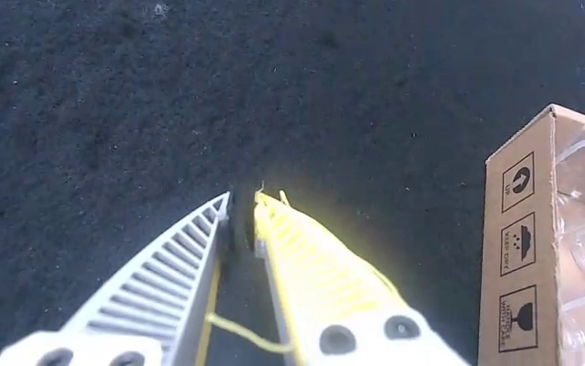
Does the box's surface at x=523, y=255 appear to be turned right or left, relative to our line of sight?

Left

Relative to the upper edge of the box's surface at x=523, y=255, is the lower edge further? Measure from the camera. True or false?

False

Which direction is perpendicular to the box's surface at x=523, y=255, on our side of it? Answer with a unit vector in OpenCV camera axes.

(-0.94, -0.34, -0.02)

